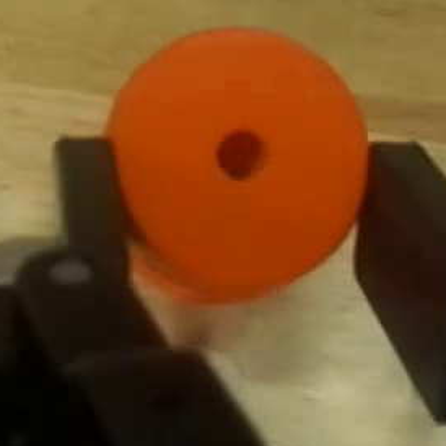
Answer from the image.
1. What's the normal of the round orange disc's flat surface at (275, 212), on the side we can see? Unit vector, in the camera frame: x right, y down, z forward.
(0.09, -0.02, -1.00)
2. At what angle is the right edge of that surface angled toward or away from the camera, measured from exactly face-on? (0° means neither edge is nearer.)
8 deg away from the camera
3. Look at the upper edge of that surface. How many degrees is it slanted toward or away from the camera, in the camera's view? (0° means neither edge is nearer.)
1 deg away from the camera
